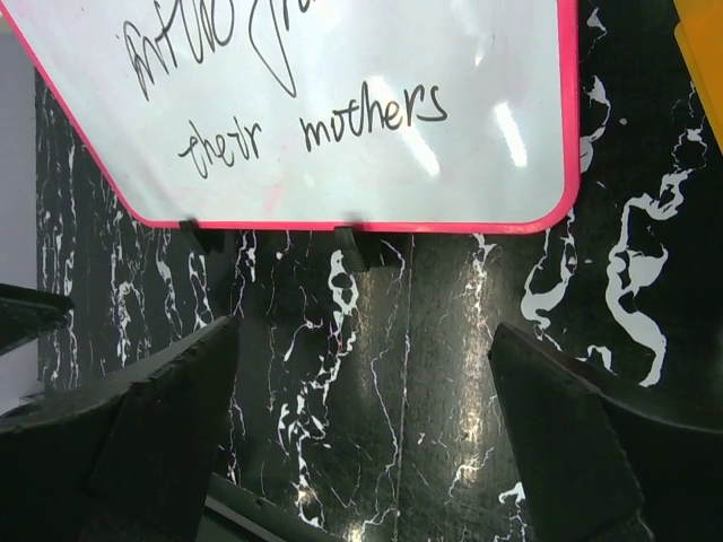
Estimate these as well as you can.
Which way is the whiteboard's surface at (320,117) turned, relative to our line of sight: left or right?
Left
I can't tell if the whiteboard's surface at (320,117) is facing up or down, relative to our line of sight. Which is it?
Down
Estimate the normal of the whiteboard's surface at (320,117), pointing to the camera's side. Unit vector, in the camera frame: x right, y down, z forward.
(-0.47, 0.58, -0.67)
